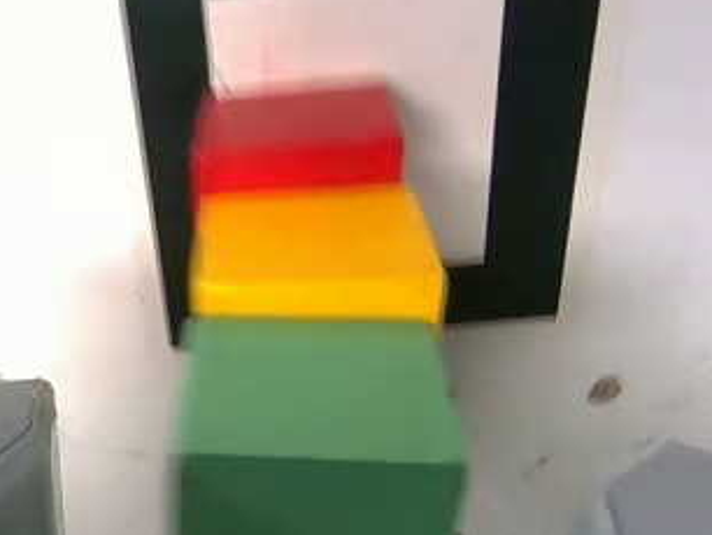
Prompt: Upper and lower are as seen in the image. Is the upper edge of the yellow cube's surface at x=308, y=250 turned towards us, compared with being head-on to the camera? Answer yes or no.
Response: No

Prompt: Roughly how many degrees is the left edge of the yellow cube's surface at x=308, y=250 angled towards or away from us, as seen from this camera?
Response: Towards by 3 degrees

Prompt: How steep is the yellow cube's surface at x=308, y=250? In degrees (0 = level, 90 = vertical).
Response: 88 degrees

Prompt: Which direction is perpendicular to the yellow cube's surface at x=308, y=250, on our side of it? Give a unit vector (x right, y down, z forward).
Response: x=0.05, y=-0.89, z=-0.45

